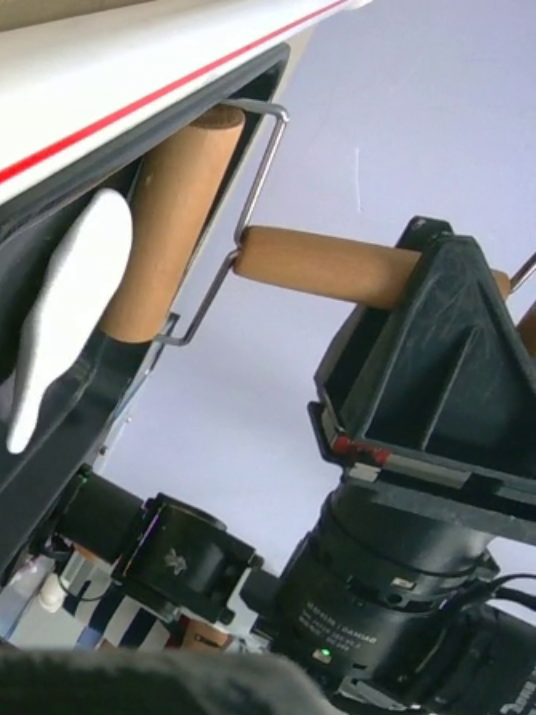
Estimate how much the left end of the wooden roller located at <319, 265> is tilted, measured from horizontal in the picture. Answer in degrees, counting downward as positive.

-13

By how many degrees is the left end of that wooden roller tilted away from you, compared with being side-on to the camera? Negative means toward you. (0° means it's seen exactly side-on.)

-14

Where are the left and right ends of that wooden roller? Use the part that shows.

<239, 247> and <407, 285>

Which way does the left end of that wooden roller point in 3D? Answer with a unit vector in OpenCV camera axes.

[-0.93, -0.29, -0.22]

